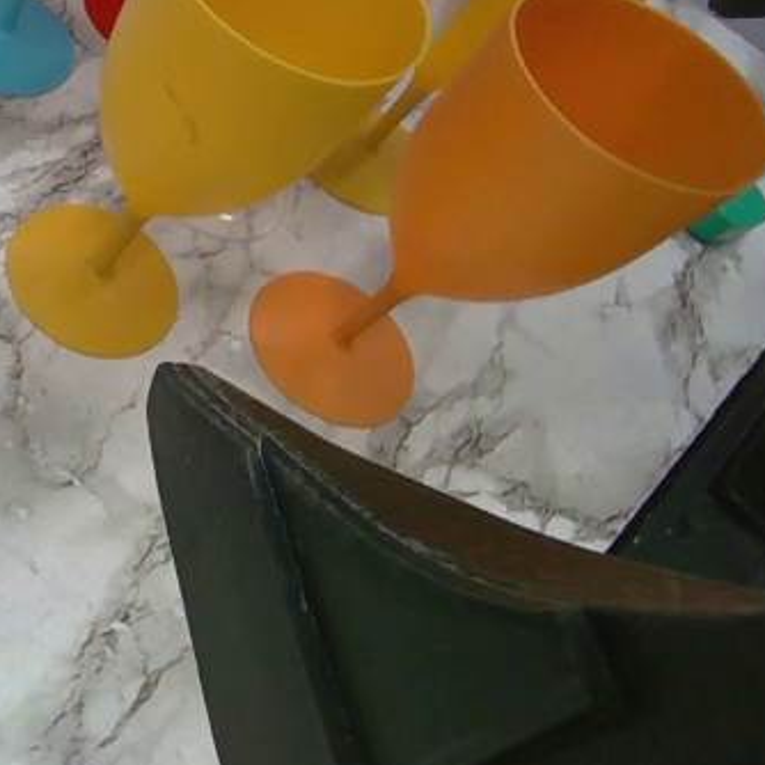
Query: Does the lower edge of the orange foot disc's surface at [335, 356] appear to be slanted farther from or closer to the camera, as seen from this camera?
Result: closer
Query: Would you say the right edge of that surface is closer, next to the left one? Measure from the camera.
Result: no
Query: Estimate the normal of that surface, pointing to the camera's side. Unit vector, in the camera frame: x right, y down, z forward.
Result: [0.54, -0.46, -0.71]
